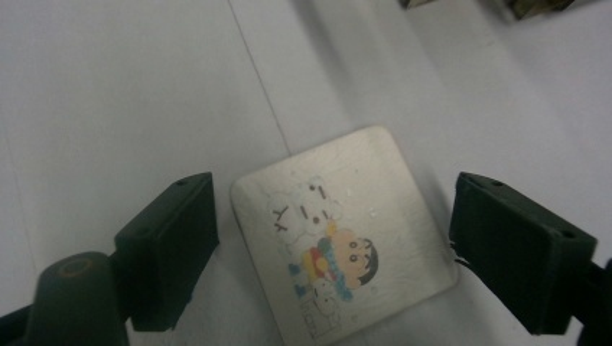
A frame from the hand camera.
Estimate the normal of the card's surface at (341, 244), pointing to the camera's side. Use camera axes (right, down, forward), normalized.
x=0.02, y=-0.18, z=-0.98
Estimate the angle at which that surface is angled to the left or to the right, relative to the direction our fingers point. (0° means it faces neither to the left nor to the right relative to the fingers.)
1 degree right
